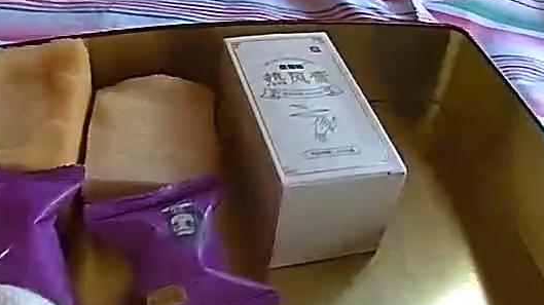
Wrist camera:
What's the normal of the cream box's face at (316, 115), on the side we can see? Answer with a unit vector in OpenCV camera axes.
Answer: [0.13, -0.72, -0.68]
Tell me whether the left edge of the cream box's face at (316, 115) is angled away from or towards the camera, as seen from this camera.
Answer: Towards the camera
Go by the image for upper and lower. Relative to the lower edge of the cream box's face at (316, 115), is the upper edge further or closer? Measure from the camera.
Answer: Further
